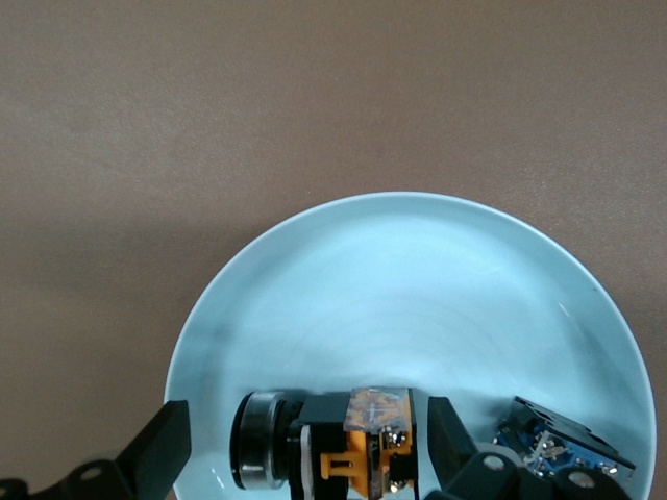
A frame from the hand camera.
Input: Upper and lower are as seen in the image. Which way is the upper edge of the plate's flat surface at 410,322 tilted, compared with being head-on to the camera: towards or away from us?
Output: towards
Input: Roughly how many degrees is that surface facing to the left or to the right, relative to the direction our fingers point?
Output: 5° left
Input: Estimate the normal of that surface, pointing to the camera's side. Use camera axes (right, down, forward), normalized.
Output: (-0.10, 0.08, -0.99)
